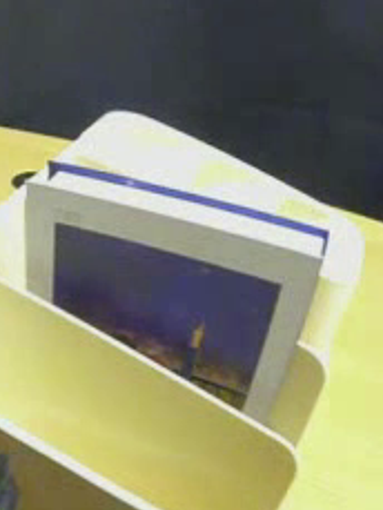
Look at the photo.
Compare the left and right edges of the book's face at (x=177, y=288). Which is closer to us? Right
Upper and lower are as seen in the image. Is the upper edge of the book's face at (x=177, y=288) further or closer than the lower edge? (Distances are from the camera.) Closer
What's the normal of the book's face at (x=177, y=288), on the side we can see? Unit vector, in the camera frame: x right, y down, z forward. [-0.22, 0.46, -0.86]
